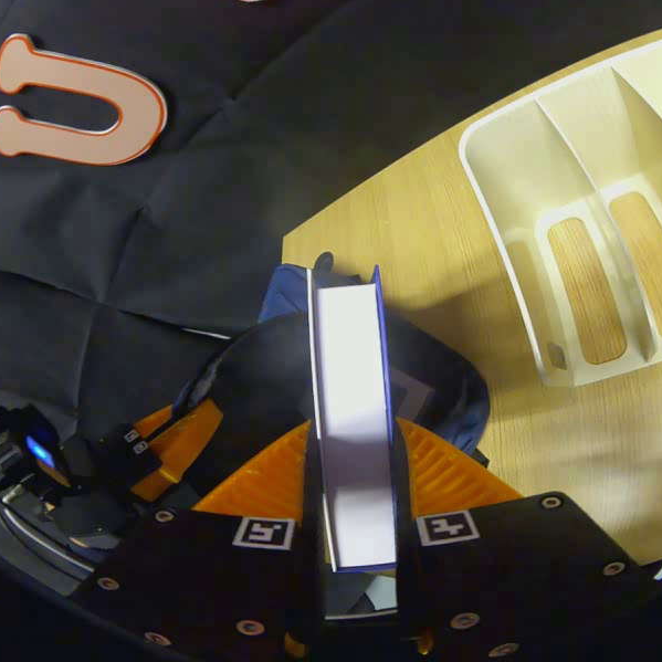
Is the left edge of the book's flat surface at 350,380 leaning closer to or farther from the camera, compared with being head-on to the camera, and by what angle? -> Farther by 4°.
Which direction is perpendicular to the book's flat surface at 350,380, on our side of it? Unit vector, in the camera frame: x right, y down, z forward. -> x=-0.12, y=-0.18, z=-0.98
